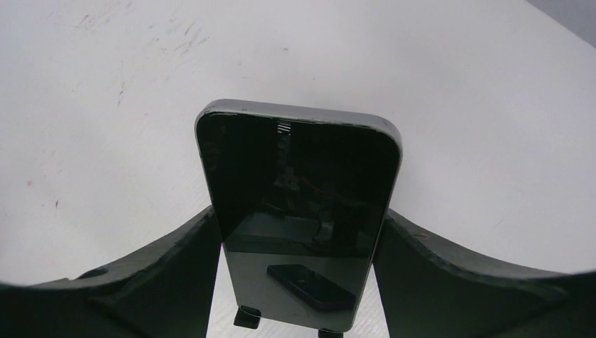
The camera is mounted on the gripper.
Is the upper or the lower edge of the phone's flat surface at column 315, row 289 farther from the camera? the lower edge
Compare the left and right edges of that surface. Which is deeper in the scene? the left edge
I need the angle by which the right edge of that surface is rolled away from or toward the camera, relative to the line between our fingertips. toward the camera by 9 degrees
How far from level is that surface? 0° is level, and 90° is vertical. 47 degrees
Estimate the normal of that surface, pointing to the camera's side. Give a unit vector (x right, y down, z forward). (-0.16, 0.61, -0.78)
